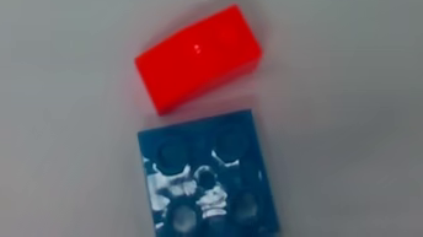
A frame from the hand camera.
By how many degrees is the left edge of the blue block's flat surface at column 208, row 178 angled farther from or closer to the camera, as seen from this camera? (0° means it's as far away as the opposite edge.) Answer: 3 degrees closer to the camera.
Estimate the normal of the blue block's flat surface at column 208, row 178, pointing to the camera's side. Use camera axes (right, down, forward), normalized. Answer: [0.05, -0.15, -0.99]
